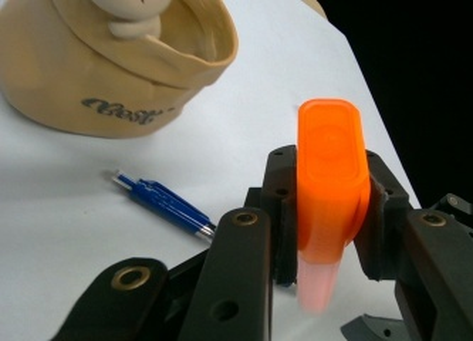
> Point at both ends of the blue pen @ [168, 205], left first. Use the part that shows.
[116, 174] and [215, 234]
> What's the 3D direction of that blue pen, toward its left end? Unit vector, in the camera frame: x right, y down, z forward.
x=-0.73, y=-0.58, z=-0.38
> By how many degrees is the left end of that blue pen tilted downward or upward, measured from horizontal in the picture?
up by 31 deg
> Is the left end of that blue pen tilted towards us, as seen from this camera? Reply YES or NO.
YES
